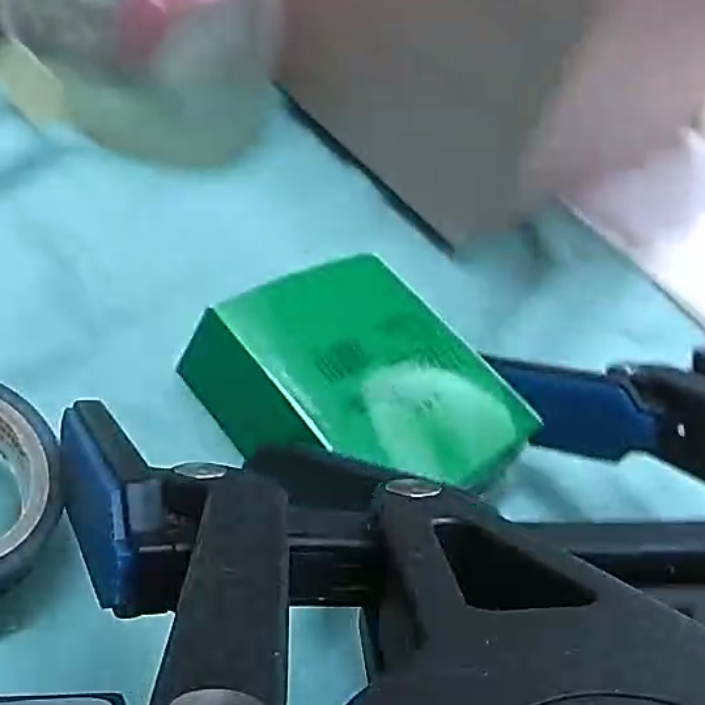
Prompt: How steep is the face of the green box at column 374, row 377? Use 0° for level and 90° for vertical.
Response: 5 degrees.

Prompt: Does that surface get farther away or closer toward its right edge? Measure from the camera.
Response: Farther away.

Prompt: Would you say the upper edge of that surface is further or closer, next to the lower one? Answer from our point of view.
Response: Further.

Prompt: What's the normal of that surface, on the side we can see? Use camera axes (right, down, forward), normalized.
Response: [0.40, -0.64, -0.66]

